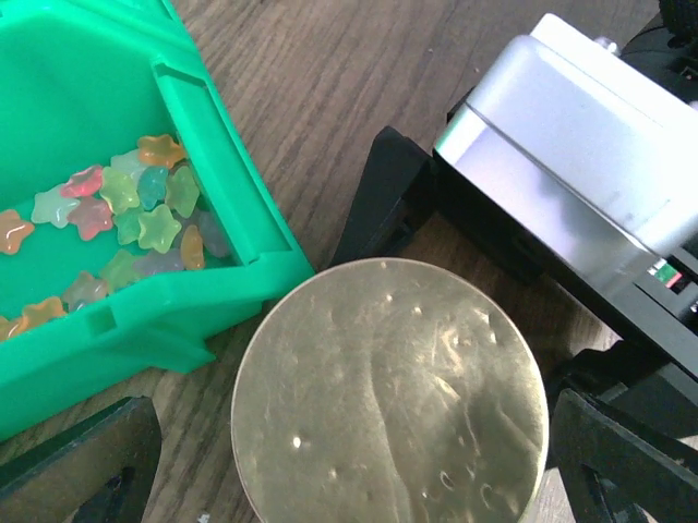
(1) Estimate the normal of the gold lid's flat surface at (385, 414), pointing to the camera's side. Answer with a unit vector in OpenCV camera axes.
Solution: (-0.01, -0.34, -0.94)
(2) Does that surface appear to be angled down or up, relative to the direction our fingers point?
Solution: Up
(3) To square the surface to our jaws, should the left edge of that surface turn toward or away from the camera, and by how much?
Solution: Turn it away from the camera by 1°
